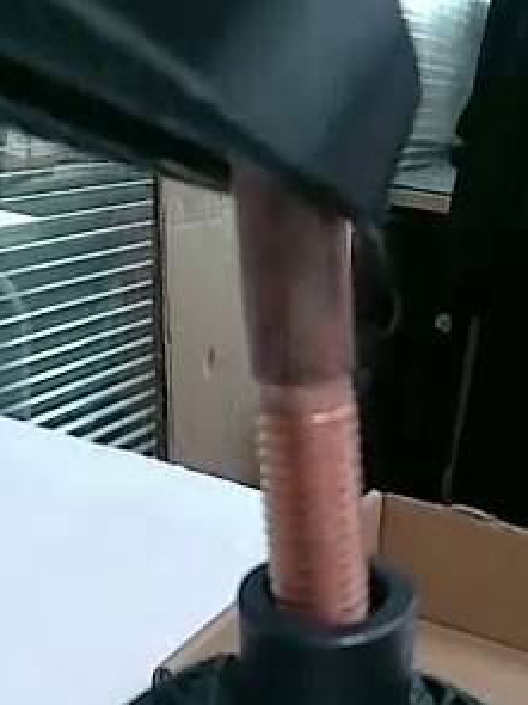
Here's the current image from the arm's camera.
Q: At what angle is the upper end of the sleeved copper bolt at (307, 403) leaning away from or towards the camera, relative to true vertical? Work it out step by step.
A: Ends: upper (292, 166); lower (321, 625)
Axis, lower to upper (right, down, forward): x=-0.07, y=-0.95, z=-0.30
Up: x=0.05, y=-0.95, z=-0.30
Result: Towards by 1°.
